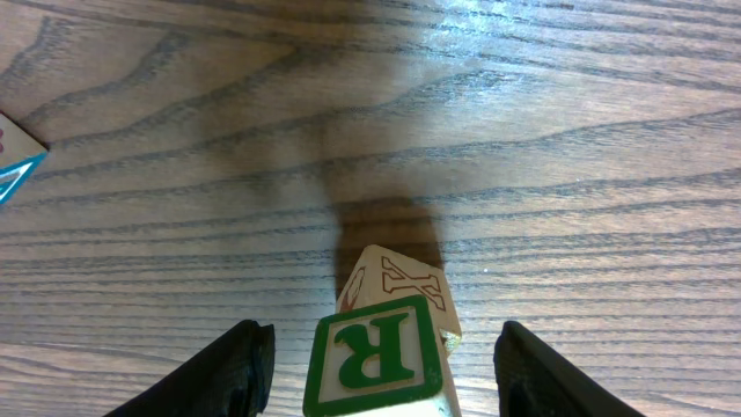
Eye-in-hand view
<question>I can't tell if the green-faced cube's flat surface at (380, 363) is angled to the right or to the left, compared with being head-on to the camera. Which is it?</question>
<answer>left</answer>
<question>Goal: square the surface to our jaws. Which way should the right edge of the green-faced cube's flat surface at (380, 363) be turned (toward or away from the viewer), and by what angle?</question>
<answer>turn it away from the viewer by 18 degrees</answer>
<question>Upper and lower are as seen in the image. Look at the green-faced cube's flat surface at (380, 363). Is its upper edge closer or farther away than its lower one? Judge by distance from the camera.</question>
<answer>farther away</answer>
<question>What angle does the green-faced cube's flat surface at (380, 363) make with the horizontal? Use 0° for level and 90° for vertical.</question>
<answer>88 degrees</answer>
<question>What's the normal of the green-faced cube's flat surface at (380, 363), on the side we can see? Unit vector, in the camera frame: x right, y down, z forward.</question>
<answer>x=-0.31, y=-0.84, z=-0.45</answer>
